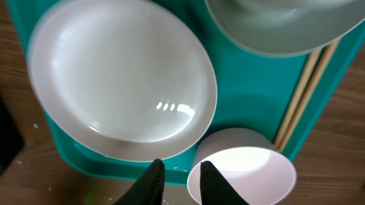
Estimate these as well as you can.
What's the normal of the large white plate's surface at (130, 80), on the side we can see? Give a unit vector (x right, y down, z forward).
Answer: (-0.04, 0.55, -0.83)
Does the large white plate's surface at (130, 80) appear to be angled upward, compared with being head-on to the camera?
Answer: no
